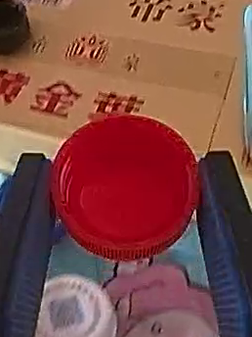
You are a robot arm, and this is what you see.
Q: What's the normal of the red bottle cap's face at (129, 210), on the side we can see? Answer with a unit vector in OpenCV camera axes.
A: x=-0.15, y=-0.38, z=-0.91
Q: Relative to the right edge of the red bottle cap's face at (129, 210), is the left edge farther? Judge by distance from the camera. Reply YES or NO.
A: YES
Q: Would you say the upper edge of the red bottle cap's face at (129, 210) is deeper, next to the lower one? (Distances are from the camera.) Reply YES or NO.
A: YES
